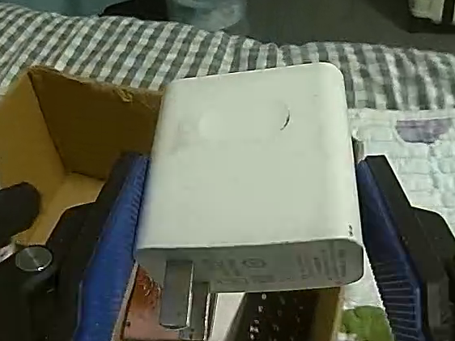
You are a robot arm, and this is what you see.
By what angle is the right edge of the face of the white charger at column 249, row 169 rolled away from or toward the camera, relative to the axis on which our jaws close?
toward the camera by 9°

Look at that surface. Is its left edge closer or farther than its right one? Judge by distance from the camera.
farther

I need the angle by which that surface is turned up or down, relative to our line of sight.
up by 33°

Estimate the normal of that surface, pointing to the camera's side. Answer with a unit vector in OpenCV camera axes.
(-0.20, -0.53, -0.82)

